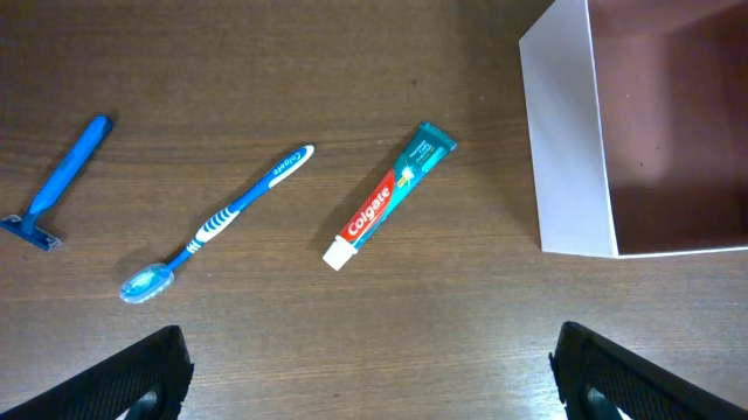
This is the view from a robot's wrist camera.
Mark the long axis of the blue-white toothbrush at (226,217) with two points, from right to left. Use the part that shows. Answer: (310,144) and (127,303)
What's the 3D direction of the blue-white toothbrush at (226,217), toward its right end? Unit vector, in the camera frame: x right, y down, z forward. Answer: x=0.74, y=-0.67, z=0.10
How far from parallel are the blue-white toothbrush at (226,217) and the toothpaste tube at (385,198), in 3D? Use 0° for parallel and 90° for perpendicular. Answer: 9 deg
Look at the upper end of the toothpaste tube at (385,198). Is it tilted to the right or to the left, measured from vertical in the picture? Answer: right
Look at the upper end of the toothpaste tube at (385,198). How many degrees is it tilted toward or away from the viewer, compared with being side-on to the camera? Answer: 13 deg away
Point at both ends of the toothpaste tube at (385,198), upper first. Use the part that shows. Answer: (441,130) and (330,265)
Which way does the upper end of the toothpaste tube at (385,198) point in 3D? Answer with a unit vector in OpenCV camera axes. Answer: x=0.63, y=-0.76, z=0.17
